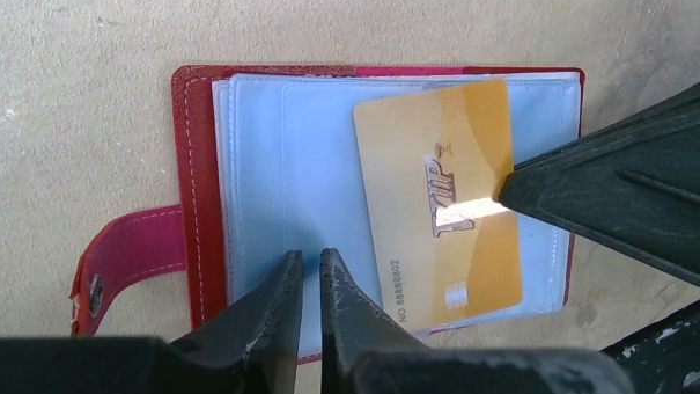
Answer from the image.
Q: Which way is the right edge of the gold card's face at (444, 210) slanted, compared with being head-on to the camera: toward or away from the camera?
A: Away
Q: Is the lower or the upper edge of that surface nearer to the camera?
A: Upper
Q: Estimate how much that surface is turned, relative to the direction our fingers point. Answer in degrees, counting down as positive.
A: -37
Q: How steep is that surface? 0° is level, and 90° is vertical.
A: 9°
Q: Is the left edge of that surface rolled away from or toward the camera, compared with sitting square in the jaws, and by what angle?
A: Toward by 11°
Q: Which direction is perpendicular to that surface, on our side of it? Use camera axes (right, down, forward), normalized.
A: (0.23, 0.21, -0.95)
